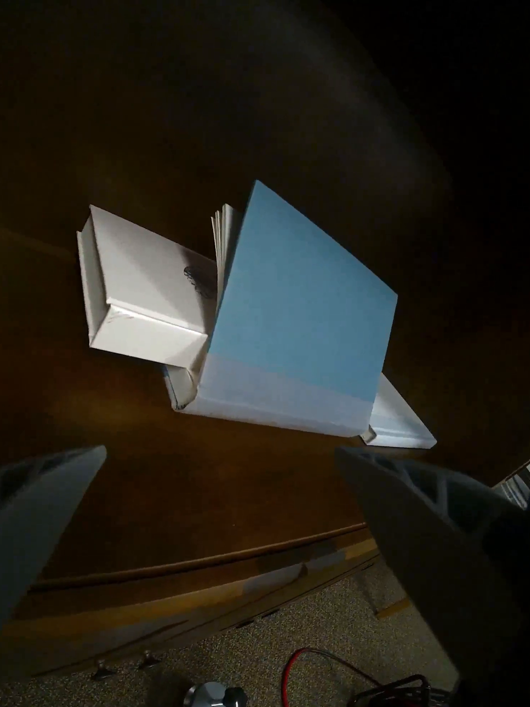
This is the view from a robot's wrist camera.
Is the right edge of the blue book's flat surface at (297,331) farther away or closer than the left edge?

Farther away

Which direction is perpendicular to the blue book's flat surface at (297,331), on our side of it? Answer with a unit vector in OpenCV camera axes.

(0.71, 0.12, -0.70)

